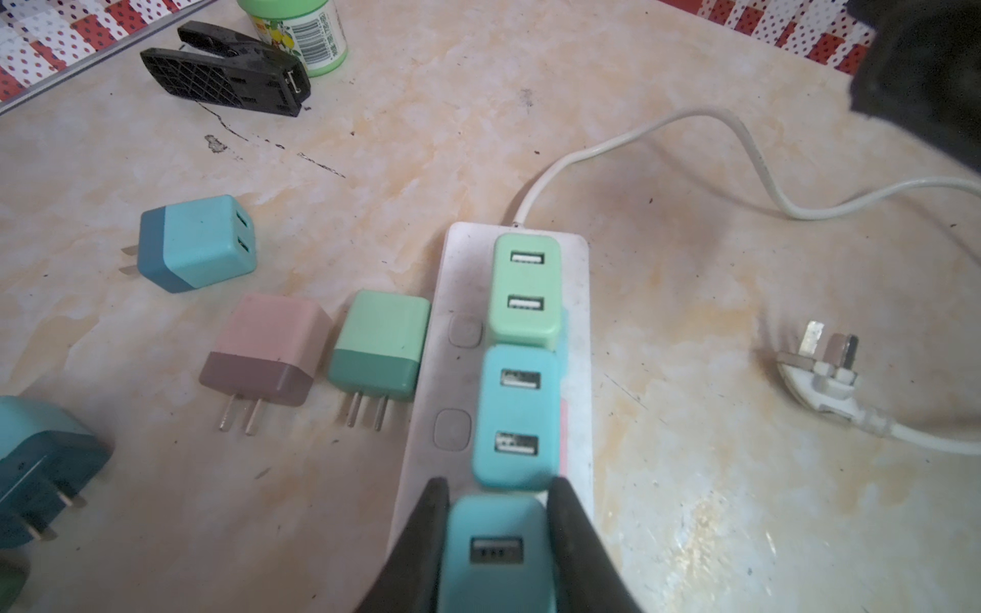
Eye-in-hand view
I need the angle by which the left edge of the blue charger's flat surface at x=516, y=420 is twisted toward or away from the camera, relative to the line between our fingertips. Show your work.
Normal (right, down, forward): (0.01, -0.43, -0.90)
Line between the fingertips: (1.00, 0.00, -0.01)
Result: toward the camera by 1 degree
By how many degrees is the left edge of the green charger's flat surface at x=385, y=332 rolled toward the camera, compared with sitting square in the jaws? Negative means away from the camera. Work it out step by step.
Normal (right, down, forward): (0.02, -0.49, -0.87)
Line between the fingertips: (1.00, 0.00, -0.01)
Result: 1
